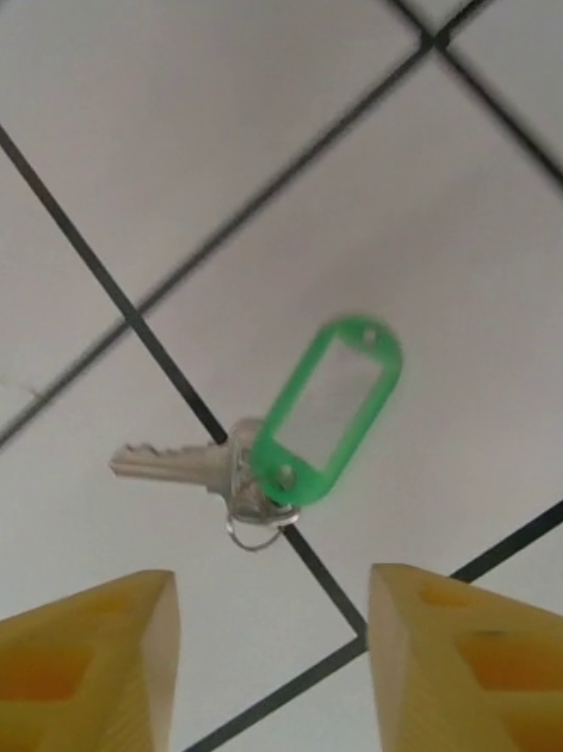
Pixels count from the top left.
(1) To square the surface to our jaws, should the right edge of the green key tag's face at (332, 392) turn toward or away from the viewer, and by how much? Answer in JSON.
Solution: {"turn": "away", "degrees": 18}
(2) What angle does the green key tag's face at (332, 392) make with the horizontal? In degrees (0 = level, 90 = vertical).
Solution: 1°
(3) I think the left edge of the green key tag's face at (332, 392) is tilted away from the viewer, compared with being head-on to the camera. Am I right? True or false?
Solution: True
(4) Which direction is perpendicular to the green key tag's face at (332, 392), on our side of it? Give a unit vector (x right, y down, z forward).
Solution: [-0.29, 0.06, -0.96]
